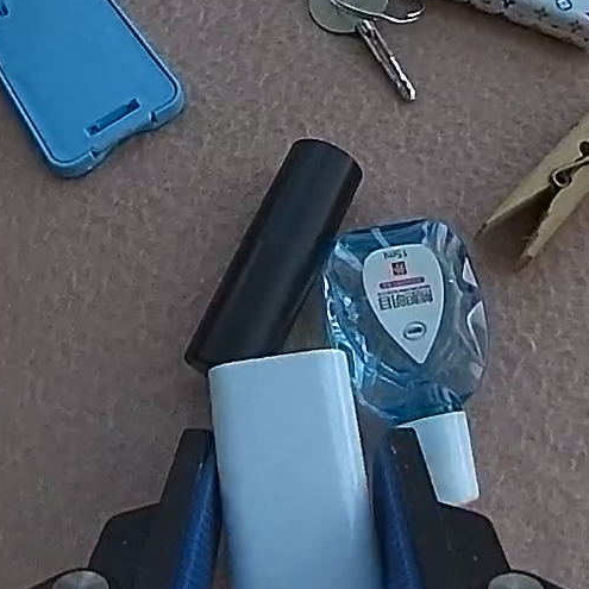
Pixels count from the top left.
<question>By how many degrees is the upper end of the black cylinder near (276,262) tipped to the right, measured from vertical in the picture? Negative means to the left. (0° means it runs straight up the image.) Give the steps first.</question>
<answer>Ends: upper (332,145); lower (221,380)
Result: 25</answer>
